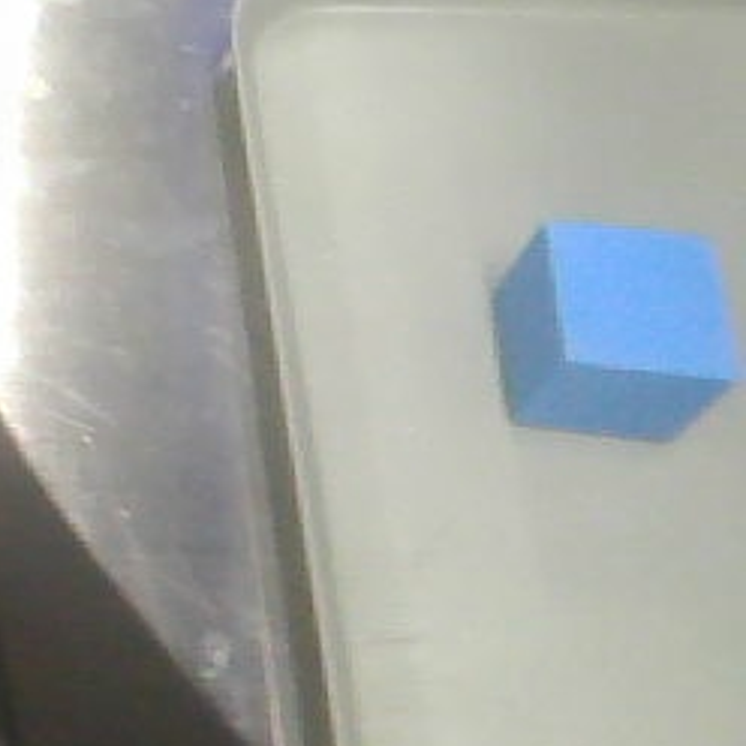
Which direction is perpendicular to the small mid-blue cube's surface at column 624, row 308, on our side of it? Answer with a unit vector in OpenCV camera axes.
(0.30, -0.40, -0.86)
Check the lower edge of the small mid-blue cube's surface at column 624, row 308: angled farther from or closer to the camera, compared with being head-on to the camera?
Closer.
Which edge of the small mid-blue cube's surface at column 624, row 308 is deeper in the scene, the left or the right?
Right.
